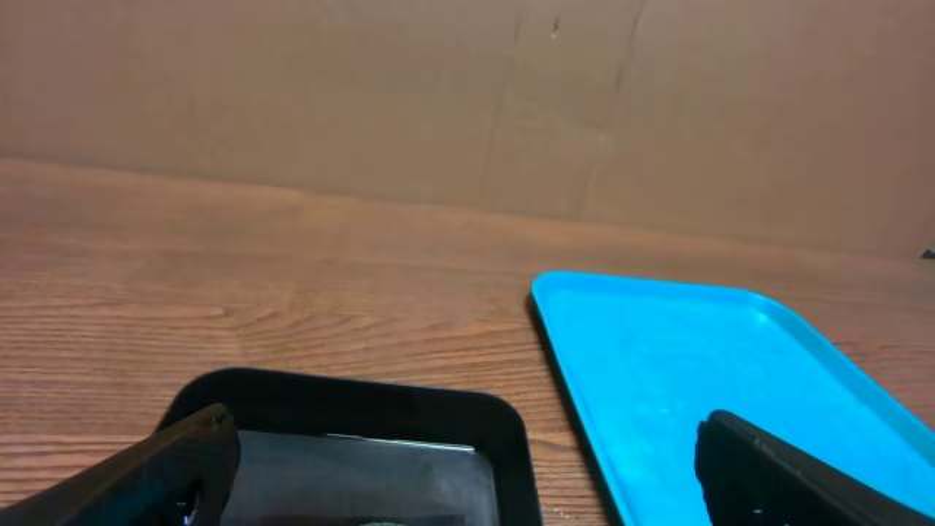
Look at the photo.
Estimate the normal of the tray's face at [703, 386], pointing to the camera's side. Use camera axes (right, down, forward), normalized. x=0.18, y=-0.85, z=-0.50
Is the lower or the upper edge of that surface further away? The upper edge.
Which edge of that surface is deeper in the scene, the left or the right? The right edge.
